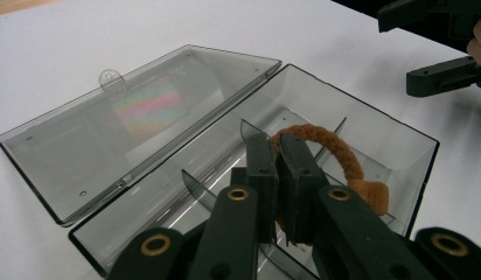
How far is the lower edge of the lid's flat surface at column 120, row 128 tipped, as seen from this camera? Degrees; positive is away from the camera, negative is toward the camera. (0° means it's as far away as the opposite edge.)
-42
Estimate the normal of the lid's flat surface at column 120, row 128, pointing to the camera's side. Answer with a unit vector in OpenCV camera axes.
x=0.09, y=-0.62, z=-0.78
